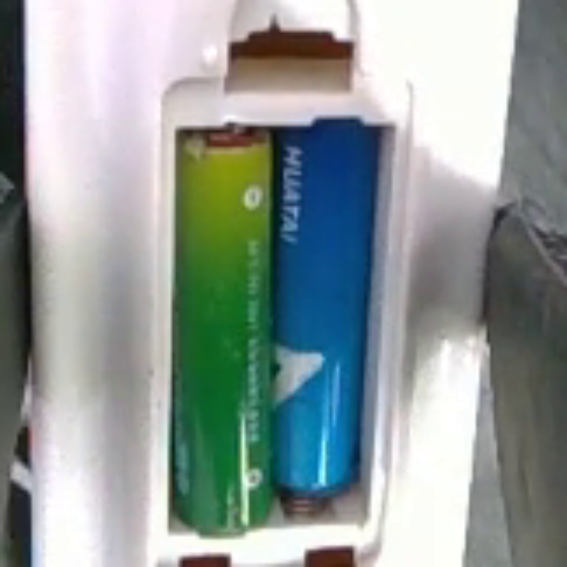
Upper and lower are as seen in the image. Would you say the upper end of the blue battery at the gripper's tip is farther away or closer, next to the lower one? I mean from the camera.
closer

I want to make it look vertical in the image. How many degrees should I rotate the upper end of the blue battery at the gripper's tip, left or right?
turn it left by 1 degree

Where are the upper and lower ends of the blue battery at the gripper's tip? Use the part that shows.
<328, 119> and <320, 507>

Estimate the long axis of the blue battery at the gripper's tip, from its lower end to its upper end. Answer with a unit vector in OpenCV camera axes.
(0.01, -0.93, -0.37)

